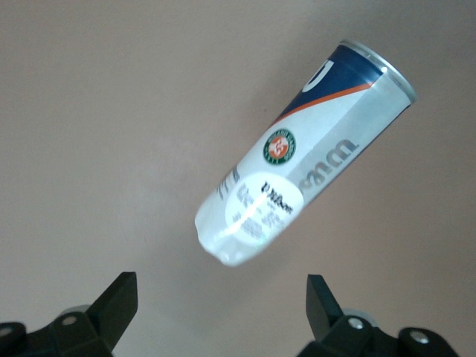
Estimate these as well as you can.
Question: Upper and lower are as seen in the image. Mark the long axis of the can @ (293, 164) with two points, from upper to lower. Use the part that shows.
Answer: (385, 59) and (212, 255)

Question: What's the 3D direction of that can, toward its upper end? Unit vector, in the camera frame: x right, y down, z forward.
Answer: [0.59, -0.73, -0.34]

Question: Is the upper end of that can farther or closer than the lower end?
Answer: Closer.

